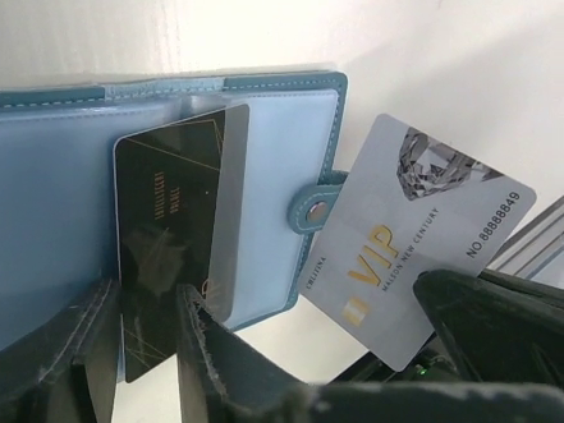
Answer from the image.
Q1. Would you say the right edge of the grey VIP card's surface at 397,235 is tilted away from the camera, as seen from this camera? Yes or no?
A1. No.

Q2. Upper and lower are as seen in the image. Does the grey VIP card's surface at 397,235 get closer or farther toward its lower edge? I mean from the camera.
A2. Farther.

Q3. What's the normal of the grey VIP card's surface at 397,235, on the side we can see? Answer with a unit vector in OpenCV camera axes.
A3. x=-0.61, y=0.22, z=-0.76

